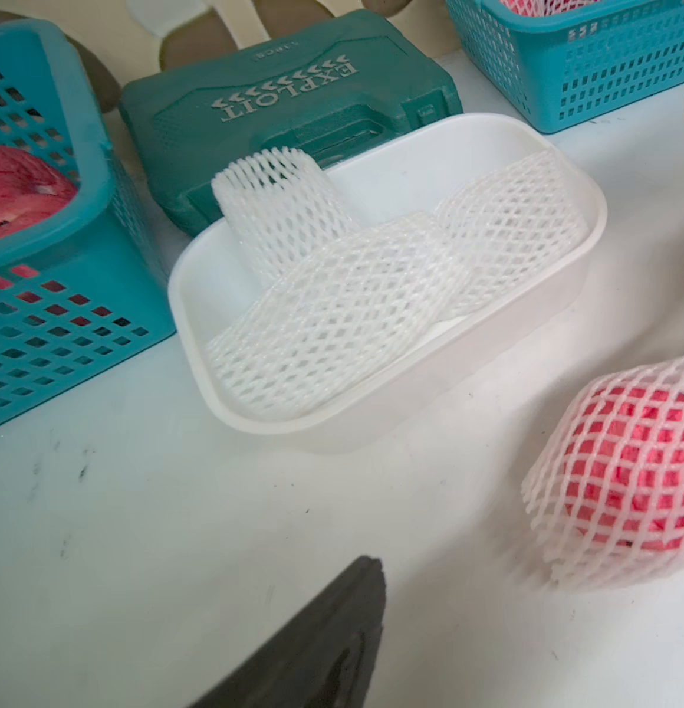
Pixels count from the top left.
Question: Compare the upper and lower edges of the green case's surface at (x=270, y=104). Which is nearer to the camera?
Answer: lower

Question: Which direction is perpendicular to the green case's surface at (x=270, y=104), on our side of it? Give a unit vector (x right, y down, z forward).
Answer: (-0.41, -0.50, -0.76)

